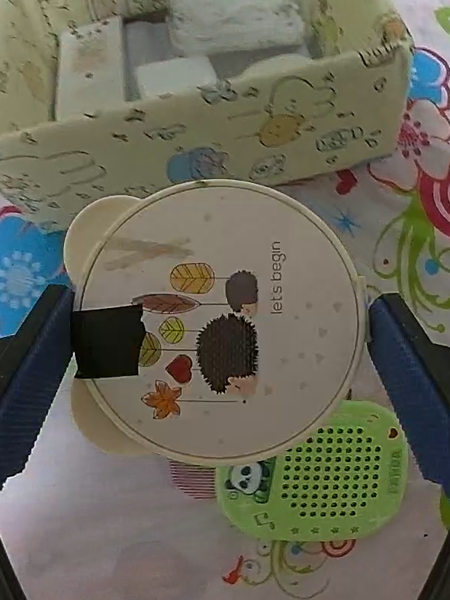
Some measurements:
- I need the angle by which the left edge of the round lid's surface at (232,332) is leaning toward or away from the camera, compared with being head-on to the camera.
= toward by 2 degrees
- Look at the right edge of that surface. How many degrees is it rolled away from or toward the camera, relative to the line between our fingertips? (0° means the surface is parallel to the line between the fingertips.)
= toward by 1 degree
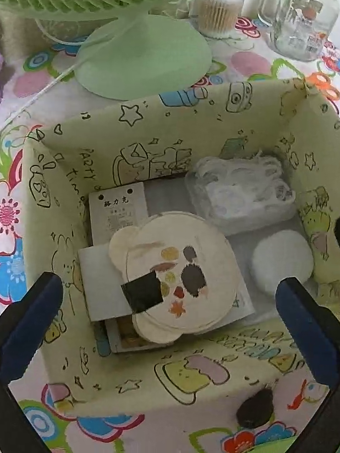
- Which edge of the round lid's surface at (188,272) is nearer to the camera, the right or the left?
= left
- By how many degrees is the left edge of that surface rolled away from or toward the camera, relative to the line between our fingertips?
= toward by 19 degrees
